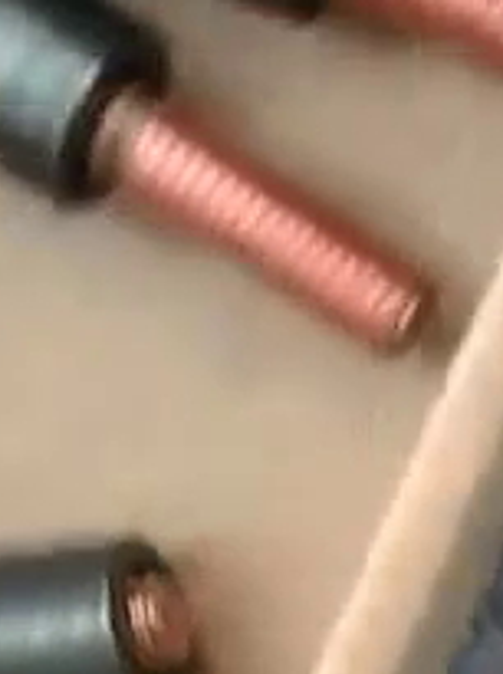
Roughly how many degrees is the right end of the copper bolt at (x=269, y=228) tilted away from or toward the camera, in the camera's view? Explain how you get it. Ends: right (x=423, y=326); left (x=102, y=121)
Axis, left to right (right, down, forward): [0.85, 0.50, -0.17]
Result: 11° toward
